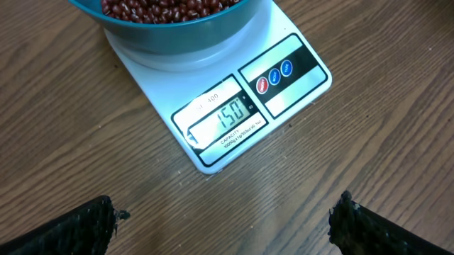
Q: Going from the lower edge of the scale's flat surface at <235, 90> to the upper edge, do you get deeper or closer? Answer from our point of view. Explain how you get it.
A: Normal (right, down, forward): [0.06, -0.13, -0.99]
Result: deeper
